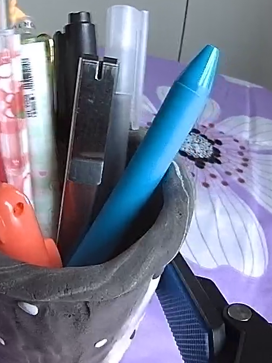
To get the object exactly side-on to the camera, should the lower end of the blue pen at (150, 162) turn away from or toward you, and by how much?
turn it 16 deg toward me
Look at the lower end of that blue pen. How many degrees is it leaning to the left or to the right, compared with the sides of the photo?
30 deg left
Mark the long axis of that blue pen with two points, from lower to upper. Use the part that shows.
(79, 274) and (213, 46)
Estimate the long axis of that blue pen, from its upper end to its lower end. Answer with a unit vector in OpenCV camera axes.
x=-0.49, y=0.82, z=0.30
